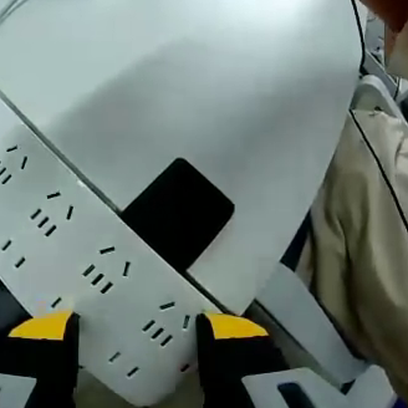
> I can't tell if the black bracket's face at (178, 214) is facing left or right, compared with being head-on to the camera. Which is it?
right
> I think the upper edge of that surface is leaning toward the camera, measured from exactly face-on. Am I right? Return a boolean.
false
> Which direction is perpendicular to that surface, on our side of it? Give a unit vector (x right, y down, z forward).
x=0.31, y=-0.25, z=-0.92
